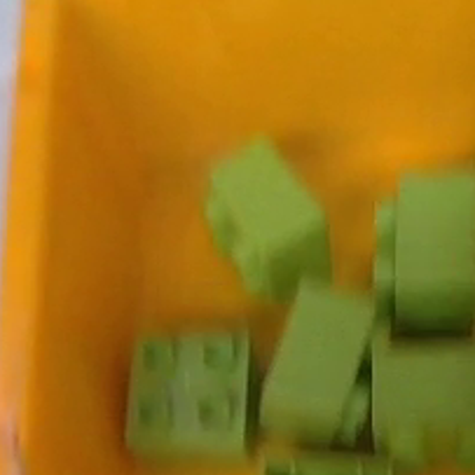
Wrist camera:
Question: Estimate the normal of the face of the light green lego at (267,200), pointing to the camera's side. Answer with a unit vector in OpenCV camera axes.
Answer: x=-0.14, y=-0.53, z=-0.84

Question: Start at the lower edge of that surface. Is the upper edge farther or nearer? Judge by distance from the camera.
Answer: Farther

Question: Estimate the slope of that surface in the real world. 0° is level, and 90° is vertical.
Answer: 4°

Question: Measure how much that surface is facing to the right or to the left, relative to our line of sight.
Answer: Left by 8°

